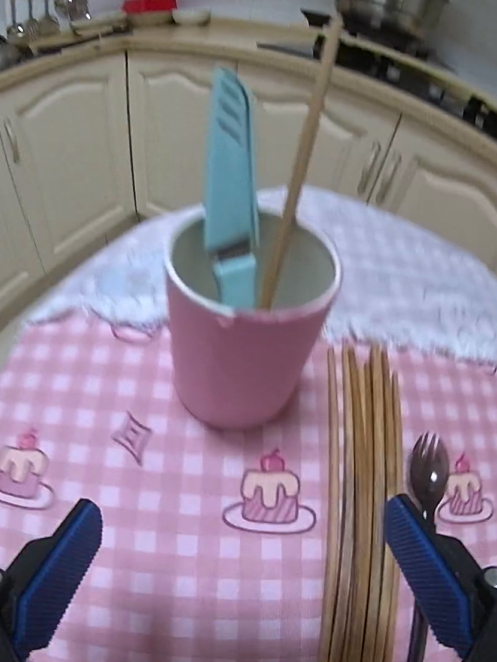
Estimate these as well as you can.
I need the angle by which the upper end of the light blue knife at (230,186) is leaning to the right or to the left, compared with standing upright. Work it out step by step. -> Ends: upper (228,67); lower (233,309)
Axis, lower to upper (right, down, forward): (-0.01, -0.93, -0.36)
Up: (0.12, -0.60, -0.79)
Result: Left by 8 degrees
